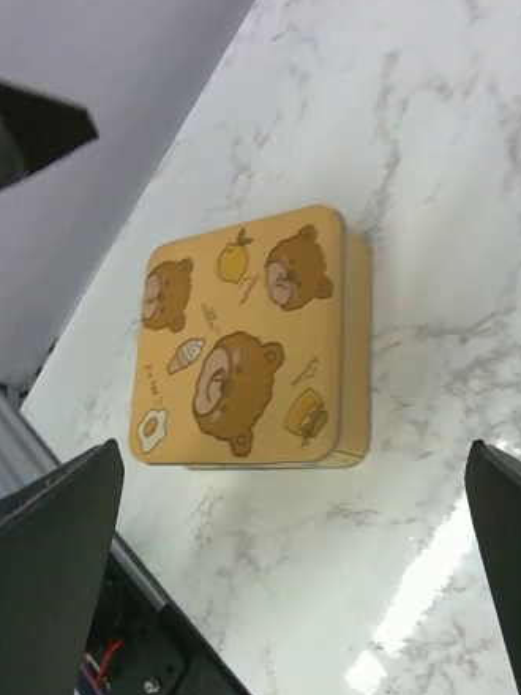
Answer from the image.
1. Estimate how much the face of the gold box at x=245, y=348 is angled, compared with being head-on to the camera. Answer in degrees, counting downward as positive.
-18
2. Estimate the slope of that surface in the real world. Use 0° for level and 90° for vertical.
0 degrees
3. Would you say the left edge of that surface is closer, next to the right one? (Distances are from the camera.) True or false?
false
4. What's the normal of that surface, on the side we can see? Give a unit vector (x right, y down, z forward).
[-0.56, -0.25, -0.79]
